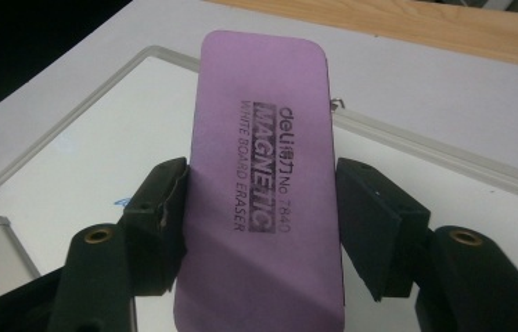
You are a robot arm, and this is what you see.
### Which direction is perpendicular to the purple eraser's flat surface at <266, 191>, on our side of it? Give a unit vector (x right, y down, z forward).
x=0.10, y=-0.31, z=-0.95

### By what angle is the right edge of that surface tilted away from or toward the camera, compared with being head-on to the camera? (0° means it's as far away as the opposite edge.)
7 degrees away

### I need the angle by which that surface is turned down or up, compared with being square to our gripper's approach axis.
36 degrees up

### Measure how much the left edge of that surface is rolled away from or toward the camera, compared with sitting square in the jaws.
0 degrees

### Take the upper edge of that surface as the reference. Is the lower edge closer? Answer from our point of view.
yes

